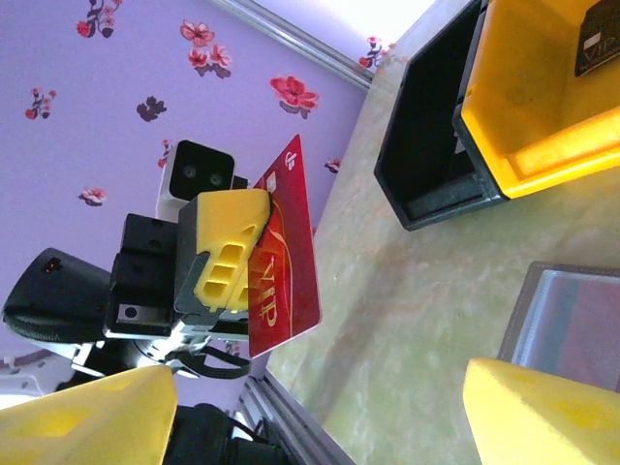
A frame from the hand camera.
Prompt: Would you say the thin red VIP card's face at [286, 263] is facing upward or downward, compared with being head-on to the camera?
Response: upward

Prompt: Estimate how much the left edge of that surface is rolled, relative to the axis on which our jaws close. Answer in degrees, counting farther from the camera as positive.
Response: 55

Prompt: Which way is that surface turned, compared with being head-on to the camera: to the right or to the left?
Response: to the left

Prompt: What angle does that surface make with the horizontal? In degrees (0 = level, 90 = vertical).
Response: 19°

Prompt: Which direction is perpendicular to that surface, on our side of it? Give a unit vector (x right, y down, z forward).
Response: [-0.84, -0.19, -0.51]

